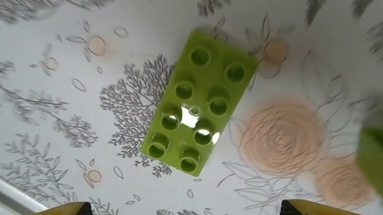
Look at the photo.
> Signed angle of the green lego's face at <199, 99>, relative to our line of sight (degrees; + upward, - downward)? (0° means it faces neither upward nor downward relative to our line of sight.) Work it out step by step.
Normal (right, down, forward): x=-0.10, y=0.33, z=-0.94
Result: -18
